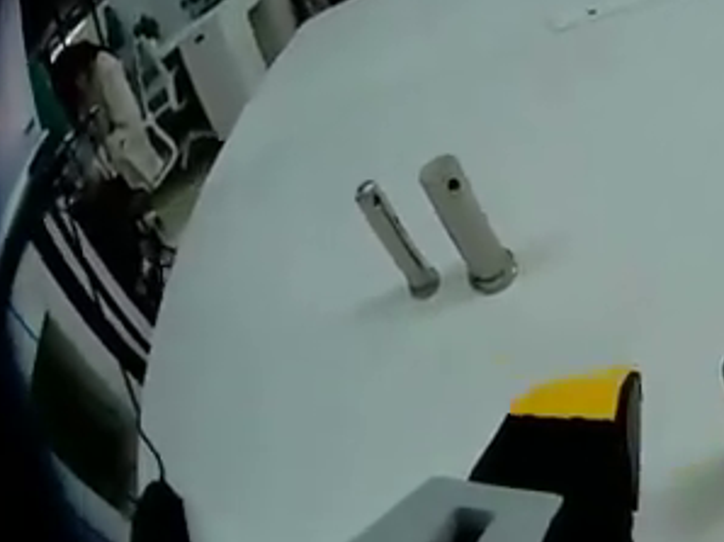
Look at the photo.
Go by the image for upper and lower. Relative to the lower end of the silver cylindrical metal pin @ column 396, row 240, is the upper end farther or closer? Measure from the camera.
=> Closer
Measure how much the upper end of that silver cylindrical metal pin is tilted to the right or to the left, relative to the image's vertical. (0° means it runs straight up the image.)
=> 33° left
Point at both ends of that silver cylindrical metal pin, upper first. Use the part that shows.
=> column 362, row 184 and column 433, row 293
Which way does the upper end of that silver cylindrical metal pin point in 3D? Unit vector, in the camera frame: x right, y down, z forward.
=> x=-0.54, y=-0.65, z=-0.54
